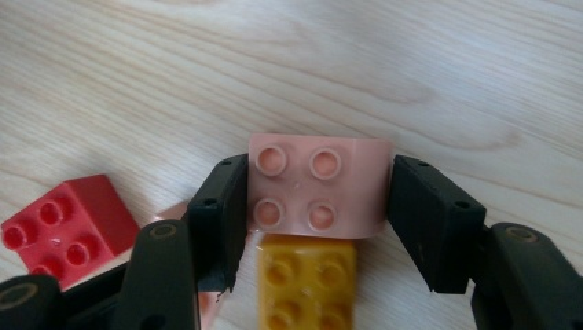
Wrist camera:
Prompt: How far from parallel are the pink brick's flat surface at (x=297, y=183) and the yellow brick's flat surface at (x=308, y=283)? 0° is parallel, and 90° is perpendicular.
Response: 7°.

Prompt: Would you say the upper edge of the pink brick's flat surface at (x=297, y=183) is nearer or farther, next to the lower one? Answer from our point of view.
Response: Nearer.

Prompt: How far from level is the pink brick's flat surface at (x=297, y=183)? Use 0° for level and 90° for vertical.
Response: 2°.

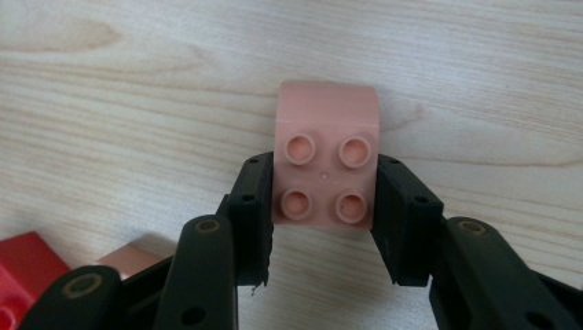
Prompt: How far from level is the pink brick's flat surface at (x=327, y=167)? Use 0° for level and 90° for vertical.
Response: 9°.

